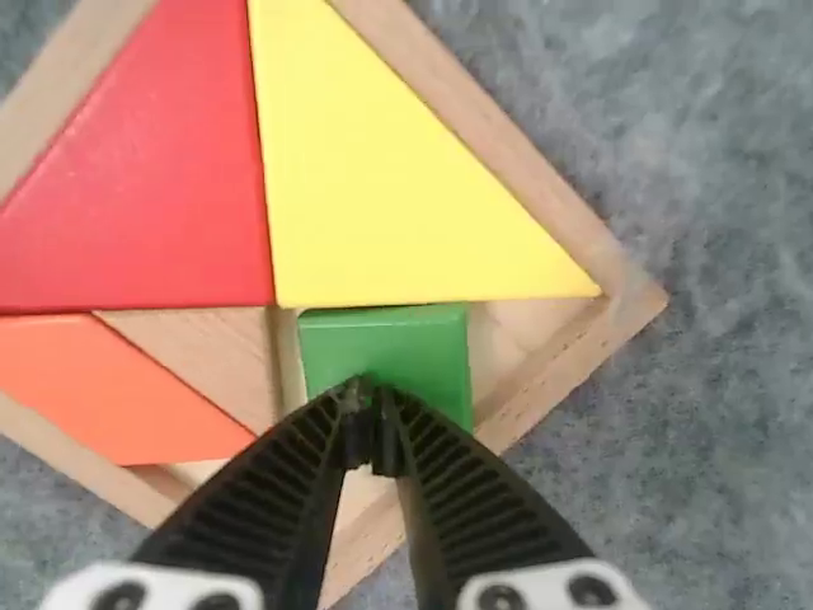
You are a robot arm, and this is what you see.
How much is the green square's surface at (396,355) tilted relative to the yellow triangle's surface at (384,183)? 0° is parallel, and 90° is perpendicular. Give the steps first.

Normal (right, down, forward): (0.01, 0.33, -0.94)
Other normal: (0.09, 0.31, -0.95)
Result: 5 degrees

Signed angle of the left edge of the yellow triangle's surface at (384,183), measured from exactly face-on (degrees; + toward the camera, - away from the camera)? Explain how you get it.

Normal (right, down, forward): (0.09, 0.31, -0.95)
Result: 3

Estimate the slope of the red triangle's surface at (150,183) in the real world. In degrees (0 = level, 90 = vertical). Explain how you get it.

Normal (right, down, forward): (0.06, 0.32, -0.95)
Up: (0.12, 0.36, -0.93)
Result: 4 degrees

